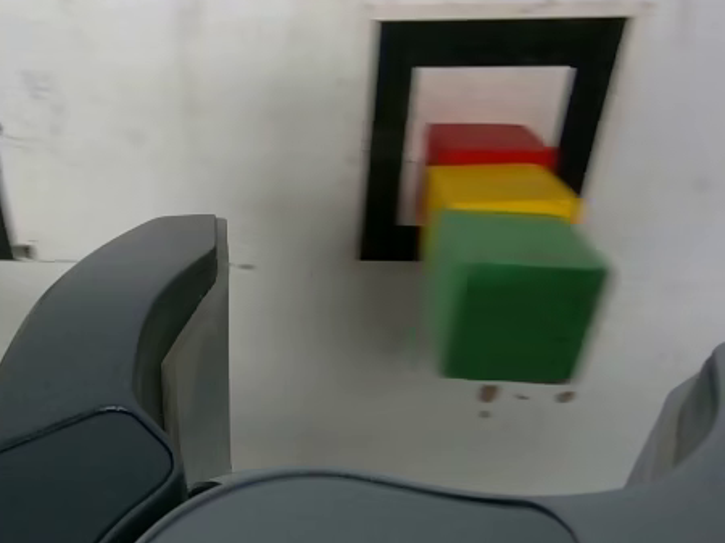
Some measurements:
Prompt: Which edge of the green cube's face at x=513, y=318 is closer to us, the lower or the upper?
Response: Upper

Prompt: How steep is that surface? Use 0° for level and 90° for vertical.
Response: 6 deg

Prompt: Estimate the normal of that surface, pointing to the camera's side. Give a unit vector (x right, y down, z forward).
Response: (0.02, 0.44, -0.90)

